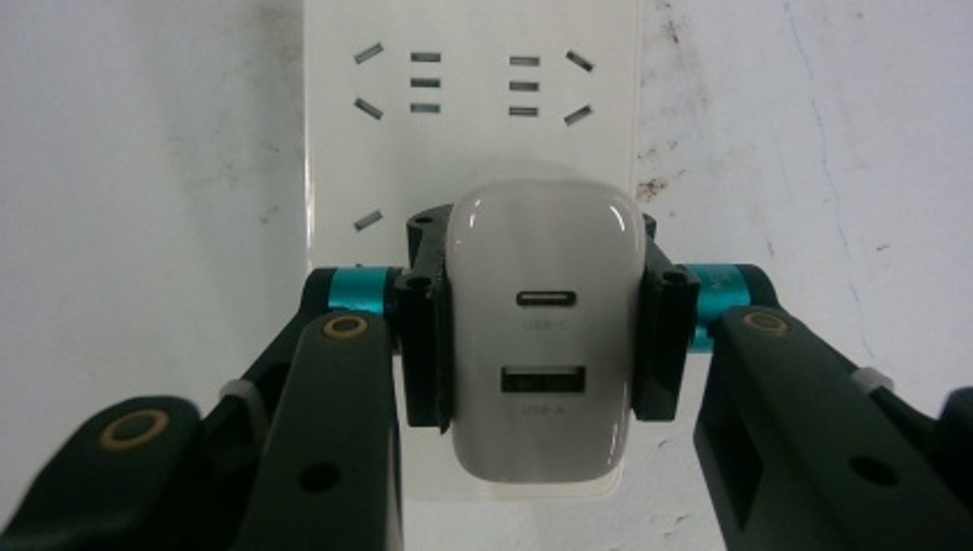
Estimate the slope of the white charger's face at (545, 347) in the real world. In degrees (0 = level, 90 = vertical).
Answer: 10°
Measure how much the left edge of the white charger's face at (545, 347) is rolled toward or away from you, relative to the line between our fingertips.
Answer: away by 1°
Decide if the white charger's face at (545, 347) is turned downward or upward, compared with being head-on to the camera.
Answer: down
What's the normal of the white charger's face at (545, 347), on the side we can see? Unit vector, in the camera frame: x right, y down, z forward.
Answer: x=-0.02, y=0.25, z=-0.97
